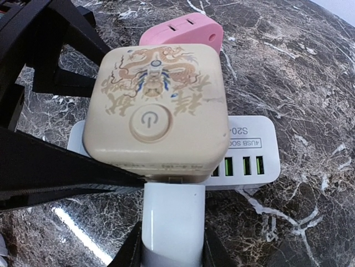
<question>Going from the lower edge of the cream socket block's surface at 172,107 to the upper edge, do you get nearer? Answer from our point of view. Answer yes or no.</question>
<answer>No.</answer>
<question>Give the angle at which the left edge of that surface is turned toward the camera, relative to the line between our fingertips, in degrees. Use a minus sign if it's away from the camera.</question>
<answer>-4</answer>
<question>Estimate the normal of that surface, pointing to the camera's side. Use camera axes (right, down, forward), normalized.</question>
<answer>[-0.05, -0.39, -0.92]</answer>
